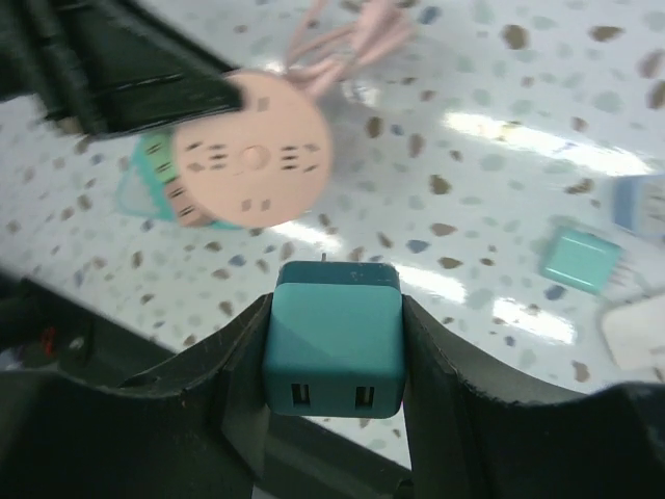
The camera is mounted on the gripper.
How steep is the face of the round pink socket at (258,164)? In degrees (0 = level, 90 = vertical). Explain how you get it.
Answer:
Normal (right, down, forward): [0.14, 0.44, -0.89]
Up: [-0.33, 0.16, -0.93]
Result: 32 deg.
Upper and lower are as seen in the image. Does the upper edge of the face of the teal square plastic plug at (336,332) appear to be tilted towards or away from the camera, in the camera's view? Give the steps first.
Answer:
Normal (right, down, forward): [-0.01, -0.64, -0.77]
Result: Away.
